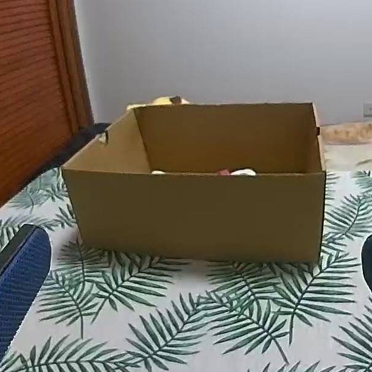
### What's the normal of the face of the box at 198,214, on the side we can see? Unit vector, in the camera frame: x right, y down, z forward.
[-0.25, 0.54, -0.81]

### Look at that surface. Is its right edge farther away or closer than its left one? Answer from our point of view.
Closer

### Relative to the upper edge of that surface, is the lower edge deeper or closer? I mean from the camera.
Deeper

